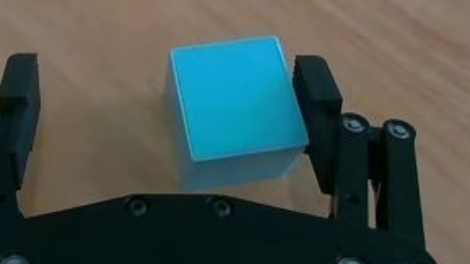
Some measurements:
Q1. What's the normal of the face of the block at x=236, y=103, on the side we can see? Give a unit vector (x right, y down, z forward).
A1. x=0.14, y=-0.35, z=-0.93

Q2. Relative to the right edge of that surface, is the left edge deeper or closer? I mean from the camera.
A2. closer

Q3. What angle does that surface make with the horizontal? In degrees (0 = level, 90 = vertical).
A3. 2 degrees

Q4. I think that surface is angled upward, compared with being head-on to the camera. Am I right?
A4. yes

